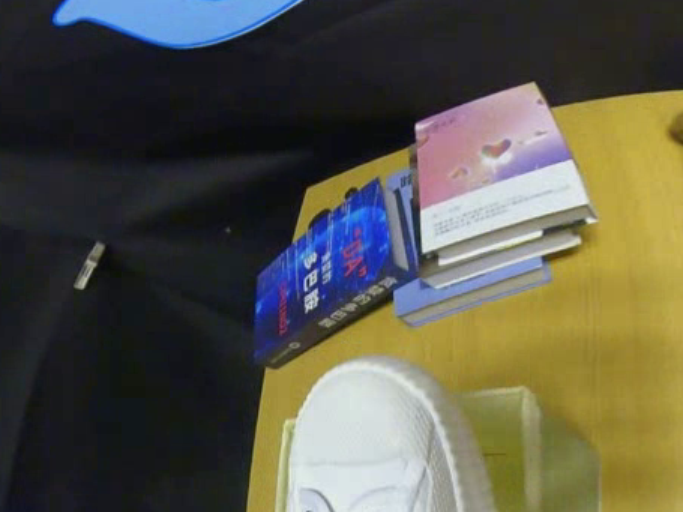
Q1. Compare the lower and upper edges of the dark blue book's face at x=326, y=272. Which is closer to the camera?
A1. the lower edge

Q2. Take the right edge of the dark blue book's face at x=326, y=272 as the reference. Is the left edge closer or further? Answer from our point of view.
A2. further

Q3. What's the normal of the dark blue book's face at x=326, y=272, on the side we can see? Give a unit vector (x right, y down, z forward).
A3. x=-0.72, y=-0.43, z=-0.54

